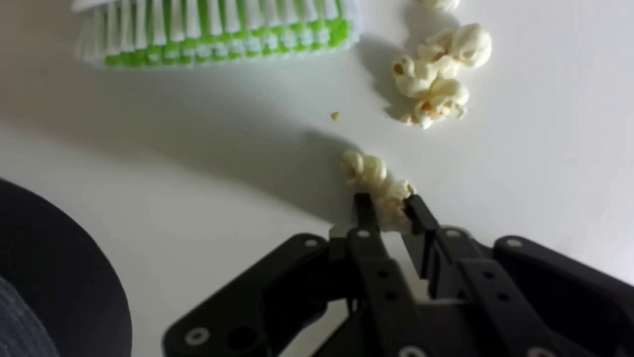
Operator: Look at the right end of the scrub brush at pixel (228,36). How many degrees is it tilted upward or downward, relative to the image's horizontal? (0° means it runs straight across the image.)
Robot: 2 deg up
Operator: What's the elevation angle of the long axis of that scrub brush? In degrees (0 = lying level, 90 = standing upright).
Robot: 1 deg
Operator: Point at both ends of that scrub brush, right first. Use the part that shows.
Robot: (361,30) and (72,42)
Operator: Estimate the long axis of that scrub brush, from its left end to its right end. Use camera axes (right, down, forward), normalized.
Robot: (1.00, -0.06, 0.03)
